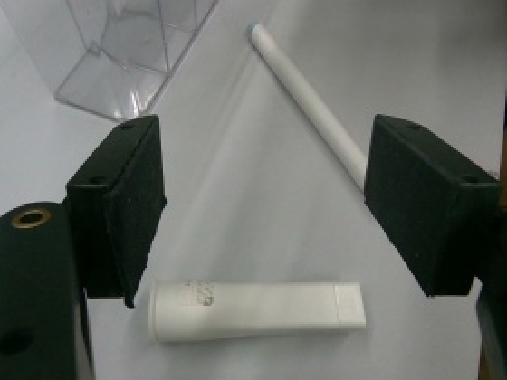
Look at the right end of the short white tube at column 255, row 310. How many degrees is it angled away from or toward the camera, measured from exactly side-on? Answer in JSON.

{"direction": "away", "degrees": 7}

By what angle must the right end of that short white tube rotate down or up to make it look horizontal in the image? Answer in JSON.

{"turn": "down", "degrees": 2}

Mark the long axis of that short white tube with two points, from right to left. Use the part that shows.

column 362, row 307 and column 149, row 313

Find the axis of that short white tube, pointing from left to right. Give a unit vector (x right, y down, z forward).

[0.99, -0.01, 0.12]

